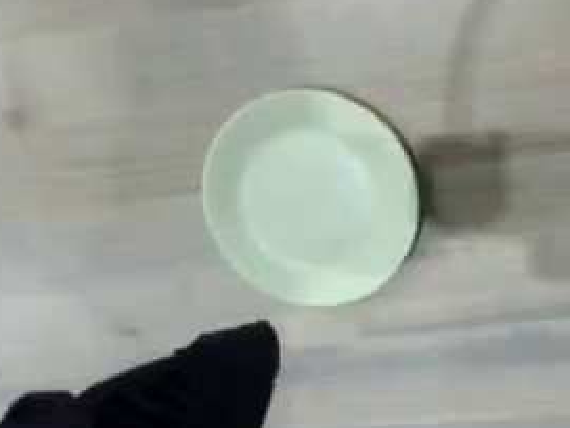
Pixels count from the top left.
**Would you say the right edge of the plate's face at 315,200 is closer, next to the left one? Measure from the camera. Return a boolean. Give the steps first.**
Normal (right, down, forward): (-0.34, 0.22, -0.92)
Result: True

